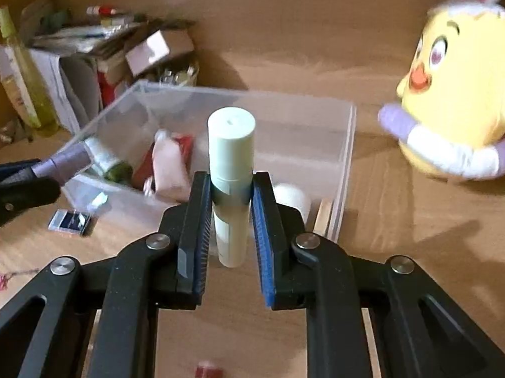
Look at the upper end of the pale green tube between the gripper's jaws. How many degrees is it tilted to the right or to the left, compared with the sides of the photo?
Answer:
0 degrees
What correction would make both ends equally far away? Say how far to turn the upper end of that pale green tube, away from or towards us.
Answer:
Turn it away from us by 43 degrees
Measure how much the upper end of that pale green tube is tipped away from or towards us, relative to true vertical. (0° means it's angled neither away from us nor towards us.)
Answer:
Away by 7 degrees
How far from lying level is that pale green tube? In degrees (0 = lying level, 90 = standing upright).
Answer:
80 degrees
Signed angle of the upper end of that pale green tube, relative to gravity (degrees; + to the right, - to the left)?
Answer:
8
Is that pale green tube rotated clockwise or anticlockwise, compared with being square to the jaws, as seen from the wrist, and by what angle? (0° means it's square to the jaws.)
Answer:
Anticlockwise by 1 degree
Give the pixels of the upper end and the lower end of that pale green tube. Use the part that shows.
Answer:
x=231, y=107 and x=232, y=267
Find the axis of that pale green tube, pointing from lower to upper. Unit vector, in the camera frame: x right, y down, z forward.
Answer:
(0.03, -0.76, -0.64)
